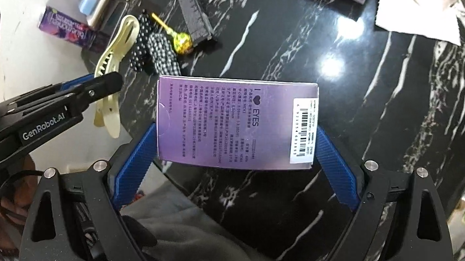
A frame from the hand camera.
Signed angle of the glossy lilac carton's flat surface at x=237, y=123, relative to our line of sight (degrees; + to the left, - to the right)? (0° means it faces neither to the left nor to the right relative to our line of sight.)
2
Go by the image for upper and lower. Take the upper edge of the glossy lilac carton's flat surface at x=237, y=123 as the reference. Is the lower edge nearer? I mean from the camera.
nope
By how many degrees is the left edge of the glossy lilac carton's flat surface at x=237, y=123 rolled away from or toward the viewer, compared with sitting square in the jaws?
away by 2 degrees
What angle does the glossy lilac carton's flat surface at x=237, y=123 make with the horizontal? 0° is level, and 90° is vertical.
22 degrees
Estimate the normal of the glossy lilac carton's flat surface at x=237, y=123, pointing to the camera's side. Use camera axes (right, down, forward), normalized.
[-0.05, 0.22, -0.97]
